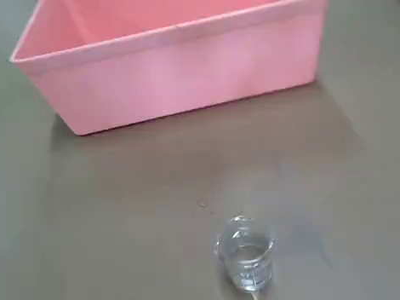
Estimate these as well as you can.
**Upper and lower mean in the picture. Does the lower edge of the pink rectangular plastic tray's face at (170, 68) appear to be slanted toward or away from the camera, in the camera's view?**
Away

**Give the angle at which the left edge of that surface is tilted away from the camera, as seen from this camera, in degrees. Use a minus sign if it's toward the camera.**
-4

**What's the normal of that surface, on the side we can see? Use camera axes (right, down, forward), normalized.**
x=0.12, y=0.72, z=-0.68

